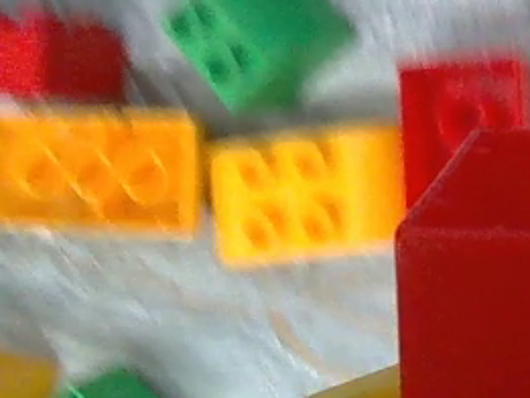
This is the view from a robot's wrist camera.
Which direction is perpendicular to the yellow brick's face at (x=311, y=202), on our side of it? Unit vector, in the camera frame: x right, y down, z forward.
x=-0.45, y=0.08, z=-0.89
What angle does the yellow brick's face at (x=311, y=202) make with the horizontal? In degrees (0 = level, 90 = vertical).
4 degrees
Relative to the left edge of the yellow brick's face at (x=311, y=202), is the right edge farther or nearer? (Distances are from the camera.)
Nearer
